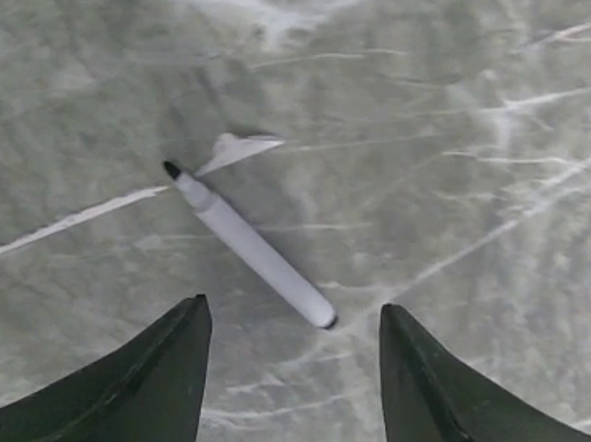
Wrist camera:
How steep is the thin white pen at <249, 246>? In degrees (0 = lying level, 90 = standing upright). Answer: 0 degrees
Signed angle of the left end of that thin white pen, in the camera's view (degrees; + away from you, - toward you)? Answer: -35
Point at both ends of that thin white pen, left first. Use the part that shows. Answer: <163, 163> and <333, 326>
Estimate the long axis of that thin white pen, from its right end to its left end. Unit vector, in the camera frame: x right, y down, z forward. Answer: [-0.56, -0.60, -0.58]
